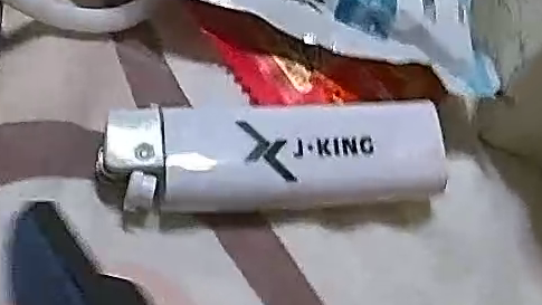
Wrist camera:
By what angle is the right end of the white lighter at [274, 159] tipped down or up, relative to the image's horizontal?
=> up by 3 degrees
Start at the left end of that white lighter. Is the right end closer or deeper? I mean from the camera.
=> deeper
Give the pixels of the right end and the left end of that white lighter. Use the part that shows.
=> [447, 145] and [97, 165]
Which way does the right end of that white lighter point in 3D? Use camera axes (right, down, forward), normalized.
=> x=0.94, y=-0.03, z=0.34
